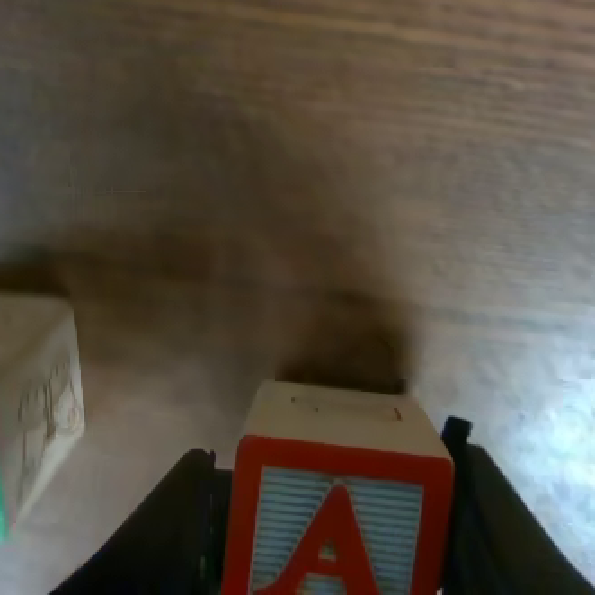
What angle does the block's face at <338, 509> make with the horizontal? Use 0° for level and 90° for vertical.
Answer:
21°
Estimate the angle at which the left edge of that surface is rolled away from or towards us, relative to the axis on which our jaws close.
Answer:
0°
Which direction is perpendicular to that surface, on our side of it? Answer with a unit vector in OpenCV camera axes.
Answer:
x=-0.01, y=0.04, z=-1.00
